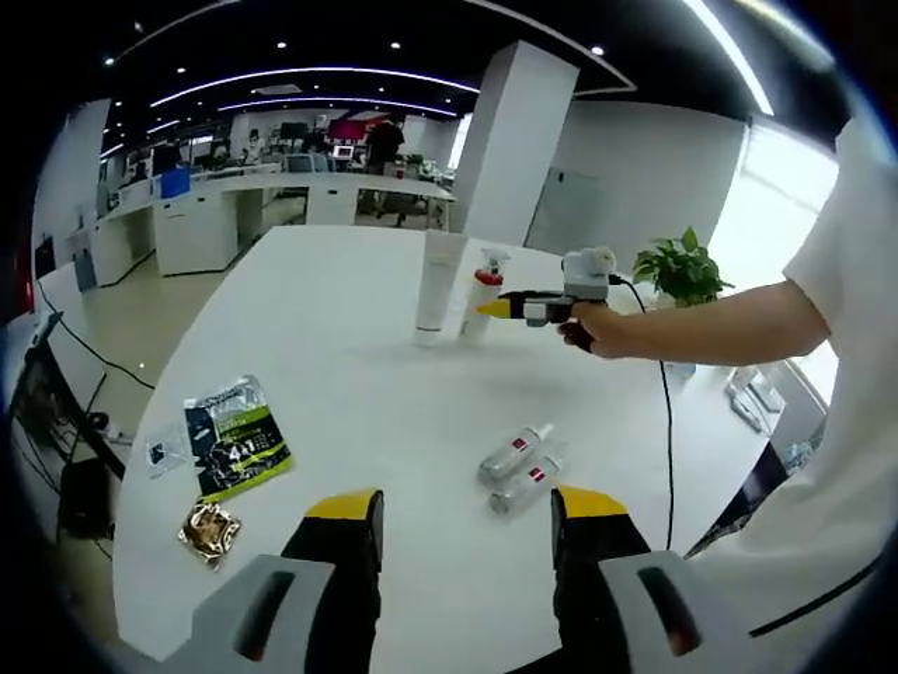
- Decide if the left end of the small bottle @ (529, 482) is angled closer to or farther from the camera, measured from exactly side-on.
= closer
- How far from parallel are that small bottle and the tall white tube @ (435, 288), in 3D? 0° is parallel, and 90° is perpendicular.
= 86°
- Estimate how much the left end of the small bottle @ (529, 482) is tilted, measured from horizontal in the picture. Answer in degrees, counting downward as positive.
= 39
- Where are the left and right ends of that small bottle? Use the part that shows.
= (493, 509) and (564, 453)
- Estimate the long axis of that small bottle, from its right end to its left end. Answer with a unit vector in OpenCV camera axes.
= (-0.80, 0.25, -0.55)
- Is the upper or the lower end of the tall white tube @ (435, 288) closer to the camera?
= upper
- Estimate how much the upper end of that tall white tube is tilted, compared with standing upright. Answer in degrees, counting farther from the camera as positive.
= 2
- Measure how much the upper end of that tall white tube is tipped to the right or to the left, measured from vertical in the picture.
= right by 11°
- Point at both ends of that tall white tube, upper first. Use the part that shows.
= (446, 231) and (424, 345)
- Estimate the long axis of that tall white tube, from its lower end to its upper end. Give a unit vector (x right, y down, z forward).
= (0.19, -0.83, -0.52)
